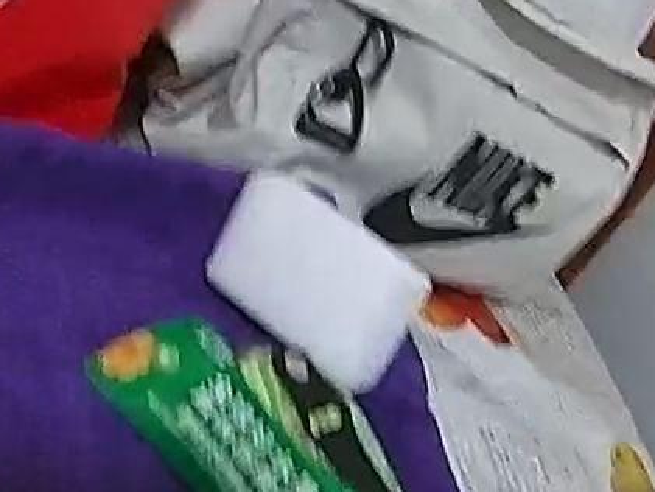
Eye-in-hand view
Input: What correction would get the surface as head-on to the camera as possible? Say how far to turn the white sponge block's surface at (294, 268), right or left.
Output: Turn it 25° right
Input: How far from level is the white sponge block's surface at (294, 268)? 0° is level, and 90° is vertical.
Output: 78°
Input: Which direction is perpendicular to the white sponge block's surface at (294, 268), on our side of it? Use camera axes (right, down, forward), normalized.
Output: [-0.39, -0.02, -0.92]
